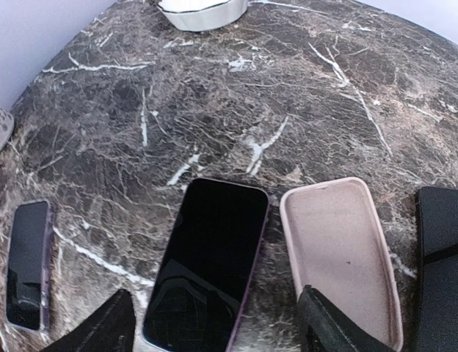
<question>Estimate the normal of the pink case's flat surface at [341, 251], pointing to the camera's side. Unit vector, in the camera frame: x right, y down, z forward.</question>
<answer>x=-0.12, y=-0.41, z=-0.90</answer>
